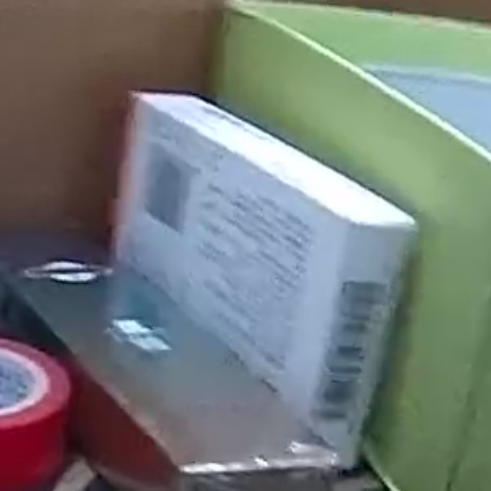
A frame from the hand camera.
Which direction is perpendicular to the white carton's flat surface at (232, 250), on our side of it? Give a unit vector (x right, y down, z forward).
x=-0.85, y=-0.01, z=-0.52

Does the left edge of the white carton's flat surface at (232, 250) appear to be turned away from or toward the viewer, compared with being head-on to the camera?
away from the viewer

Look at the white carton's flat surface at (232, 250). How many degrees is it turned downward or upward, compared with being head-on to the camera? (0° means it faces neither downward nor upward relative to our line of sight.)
upward by 1 degree

